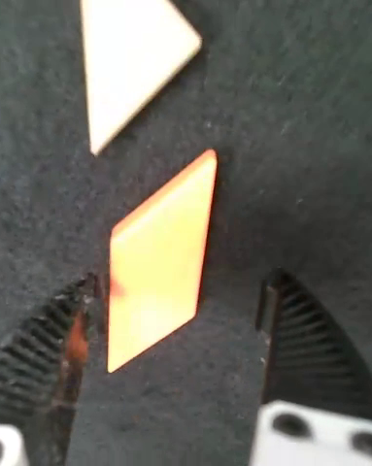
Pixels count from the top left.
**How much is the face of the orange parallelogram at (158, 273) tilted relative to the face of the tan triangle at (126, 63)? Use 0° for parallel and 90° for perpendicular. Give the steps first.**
Normal (right, down, forward): x=0.09, y=0.49, z=-0.86
Other normal: x=0.05, y=0.49, z=-0.87
Result: 2 degrees

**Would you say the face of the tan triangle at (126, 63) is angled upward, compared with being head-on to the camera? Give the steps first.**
Normal (right, down, forward): x=0.05, y=0.49, z=-0.87
Result: no

